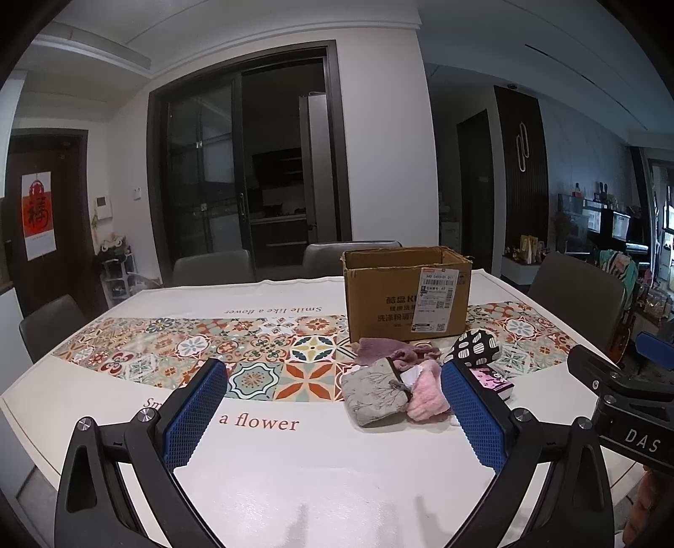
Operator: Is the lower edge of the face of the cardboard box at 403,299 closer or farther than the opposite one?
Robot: farther
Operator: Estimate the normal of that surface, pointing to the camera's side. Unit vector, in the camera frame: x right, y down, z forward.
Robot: x=-0.01, y=0.31, z=-0.95
